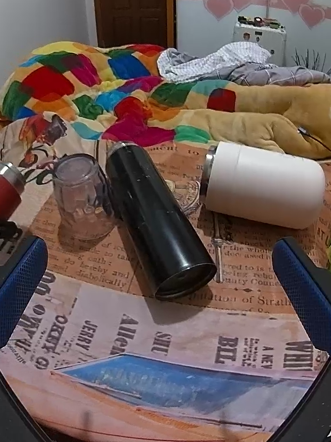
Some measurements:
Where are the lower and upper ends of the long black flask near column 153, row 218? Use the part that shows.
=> column 192, row 292 and column 115, row 143
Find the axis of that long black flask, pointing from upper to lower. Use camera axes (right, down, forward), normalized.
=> x=0.39, y=0.72, z=-0.57
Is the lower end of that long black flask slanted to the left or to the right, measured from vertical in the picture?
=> right
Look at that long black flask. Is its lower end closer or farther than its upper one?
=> closer
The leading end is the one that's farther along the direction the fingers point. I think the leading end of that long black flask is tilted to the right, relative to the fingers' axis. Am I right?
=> no
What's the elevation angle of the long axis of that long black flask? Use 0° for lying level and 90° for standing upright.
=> 1 degree
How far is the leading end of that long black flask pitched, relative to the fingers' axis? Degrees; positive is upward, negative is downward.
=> 24
